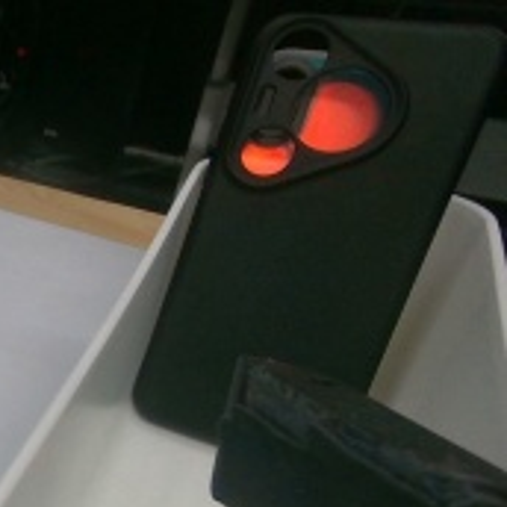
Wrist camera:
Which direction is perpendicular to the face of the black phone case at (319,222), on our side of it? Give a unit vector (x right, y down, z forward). (0.10, -0.04, -0.99)
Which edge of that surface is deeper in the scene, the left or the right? Right
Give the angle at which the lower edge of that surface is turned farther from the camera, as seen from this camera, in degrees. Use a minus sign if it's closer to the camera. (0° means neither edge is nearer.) -5
